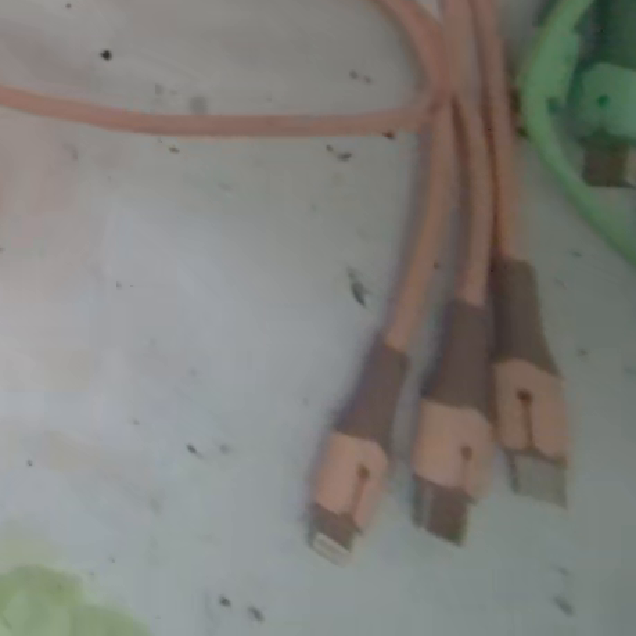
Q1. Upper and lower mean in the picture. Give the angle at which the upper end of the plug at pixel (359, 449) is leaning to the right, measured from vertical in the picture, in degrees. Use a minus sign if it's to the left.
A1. 18

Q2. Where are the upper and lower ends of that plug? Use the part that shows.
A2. (392, 345) and (324, 557)

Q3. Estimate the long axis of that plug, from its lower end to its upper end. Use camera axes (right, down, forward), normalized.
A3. [0.37, -0.92, 0.11]

